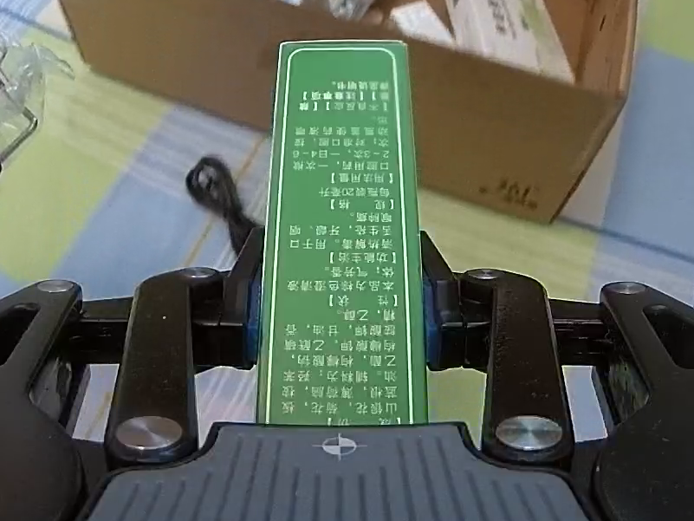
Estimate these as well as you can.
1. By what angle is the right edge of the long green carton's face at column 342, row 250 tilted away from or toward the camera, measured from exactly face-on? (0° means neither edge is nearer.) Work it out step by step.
Normal (right, down, forward): [-0.02, -0.40, -0.92]
Result: Toward the camera by 2 deg.
